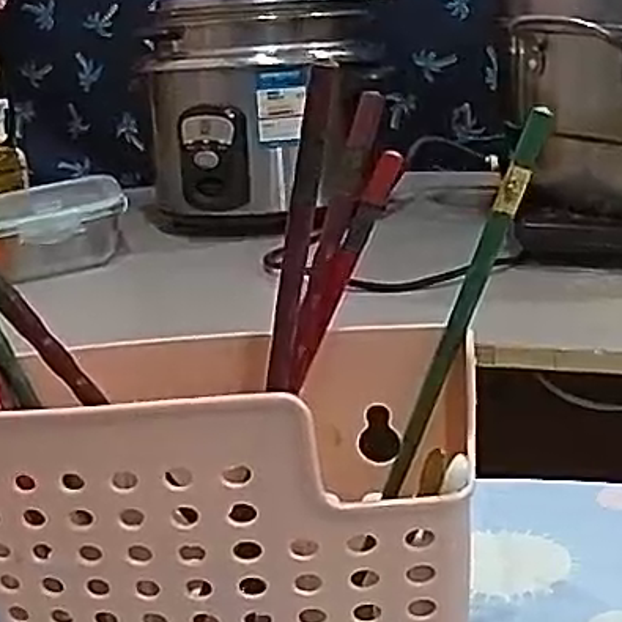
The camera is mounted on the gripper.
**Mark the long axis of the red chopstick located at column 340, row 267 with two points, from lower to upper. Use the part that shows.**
column 288, row 387 and column 394, row 149

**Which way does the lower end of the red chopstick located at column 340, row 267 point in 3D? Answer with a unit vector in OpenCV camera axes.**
x=-0.39, y=0.92, z=-0.02

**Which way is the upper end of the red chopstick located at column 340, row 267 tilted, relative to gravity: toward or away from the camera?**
Away

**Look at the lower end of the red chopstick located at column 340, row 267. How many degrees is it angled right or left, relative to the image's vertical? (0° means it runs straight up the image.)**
Left by 24°

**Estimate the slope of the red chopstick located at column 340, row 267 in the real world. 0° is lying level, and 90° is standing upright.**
57°

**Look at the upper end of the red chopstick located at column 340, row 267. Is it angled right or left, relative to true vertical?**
Right

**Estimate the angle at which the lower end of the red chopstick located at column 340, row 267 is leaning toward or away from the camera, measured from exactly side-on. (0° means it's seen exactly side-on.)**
Toward by 4°

